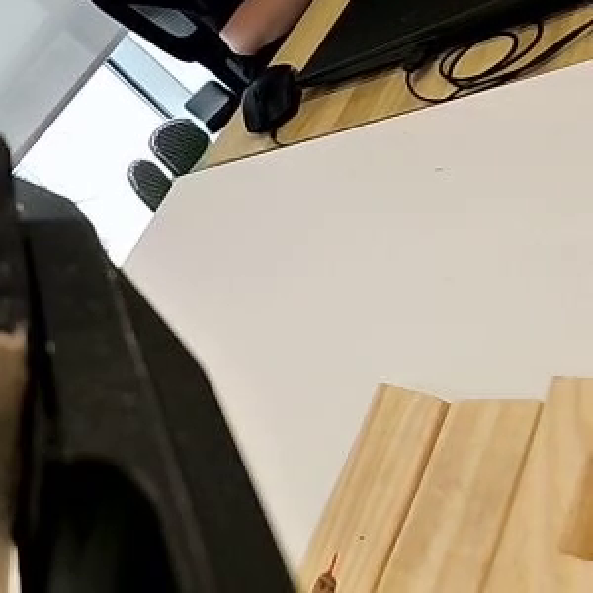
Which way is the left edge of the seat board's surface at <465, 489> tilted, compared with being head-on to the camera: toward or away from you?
Away
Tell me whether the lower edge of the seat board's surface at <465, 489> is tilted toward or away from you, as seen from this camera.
Toward
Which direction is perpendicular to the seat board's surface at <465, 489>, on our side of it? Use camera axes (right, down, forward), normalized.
[-0.66, -0.56, -0.51]
